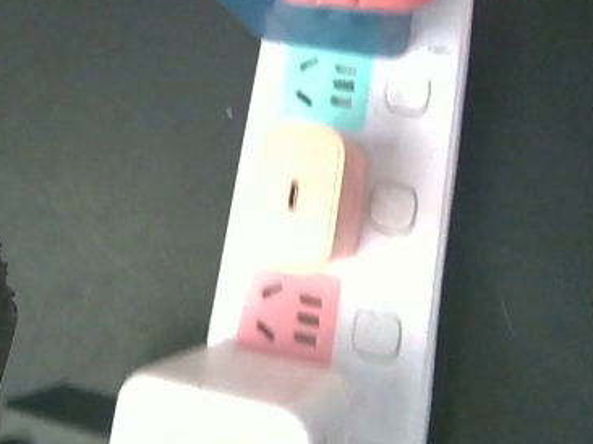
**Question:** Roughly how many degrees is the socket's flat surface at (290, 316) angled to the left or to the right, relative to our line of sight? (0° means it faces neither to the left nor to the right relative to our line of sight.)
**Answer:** 14° left.

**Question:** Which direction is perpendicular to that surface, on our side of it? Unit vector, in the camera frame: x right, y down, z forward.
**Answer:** (-0.24, -0.02, -0.97)

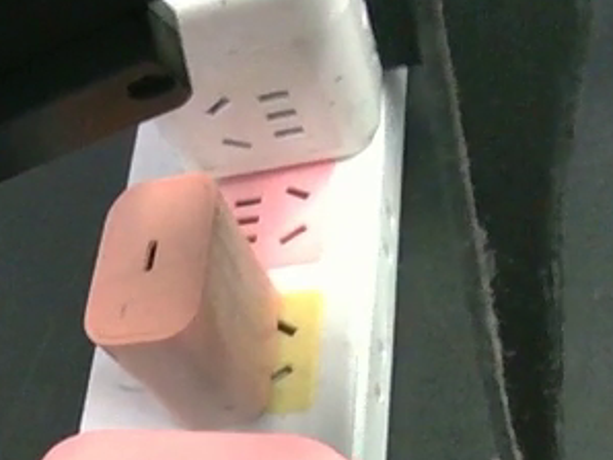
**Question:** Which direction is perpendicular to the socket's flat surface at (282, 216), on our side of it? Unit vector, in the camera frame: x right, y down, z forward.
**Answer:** (-0.25, -0.59, -0.77)

